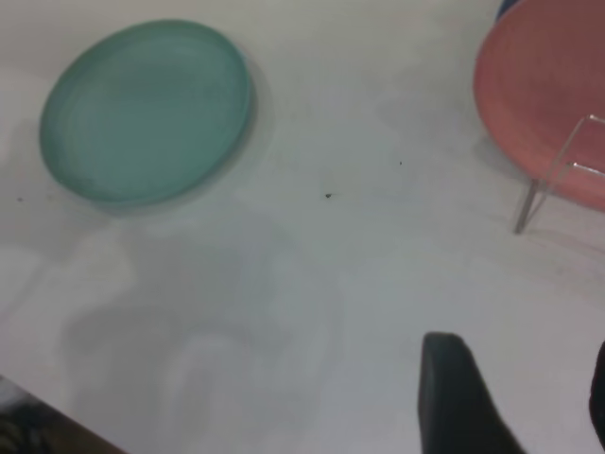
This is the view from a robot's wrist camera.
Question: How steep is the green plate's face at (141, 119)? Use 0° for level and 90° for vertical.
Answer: 1 degree

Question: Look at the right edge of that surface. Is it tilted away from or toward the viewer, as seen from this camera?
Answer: toward

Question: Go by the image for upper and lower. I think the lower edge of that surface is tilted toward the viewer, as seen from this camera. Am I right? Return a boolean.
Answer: true

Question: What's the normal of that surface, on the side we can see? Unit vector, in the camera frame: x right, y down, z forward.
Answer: (-0.18, -0.42, -0.89)

